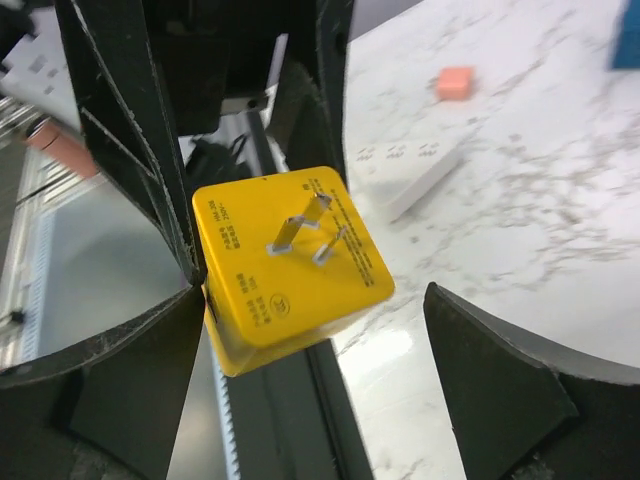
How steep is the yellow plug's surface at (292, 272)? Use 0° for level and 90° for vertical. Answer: 41 degrees
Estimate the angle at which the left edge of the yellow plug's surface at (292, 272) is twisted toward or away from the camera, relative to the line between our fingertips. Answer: toward by 19 degrees
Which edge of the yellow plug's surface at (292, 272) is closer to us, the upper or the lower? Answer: lower
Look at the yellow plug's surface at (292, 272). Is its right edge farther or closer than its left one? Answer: farther
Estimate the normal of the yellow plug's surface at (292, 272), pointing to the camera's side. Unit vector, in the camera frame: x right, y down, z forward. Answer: x=0.32, y=-0.45, z=-0.83
